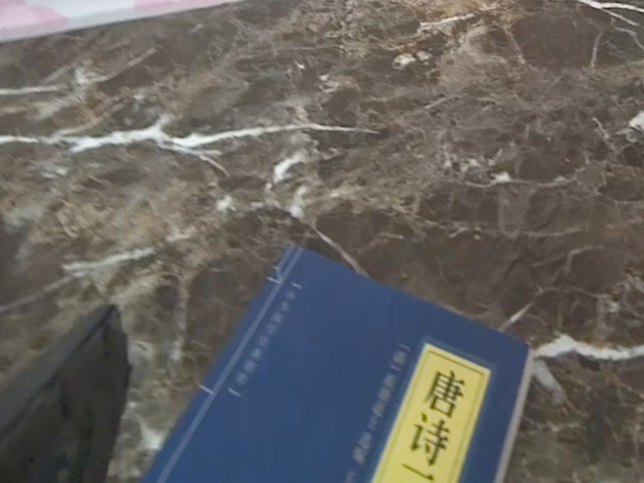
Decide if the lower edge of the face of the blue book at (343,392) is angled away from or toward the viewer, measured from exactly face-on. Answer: toward
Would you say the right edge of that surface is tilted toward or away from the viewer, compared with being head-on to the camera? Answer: toward
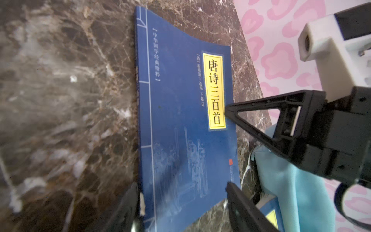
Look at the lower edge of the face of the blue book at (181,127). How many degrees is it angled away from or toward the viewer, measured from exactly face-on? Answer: 6 deg toward
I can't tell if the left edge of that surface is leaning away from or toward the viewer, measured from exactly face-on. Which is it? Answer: toward
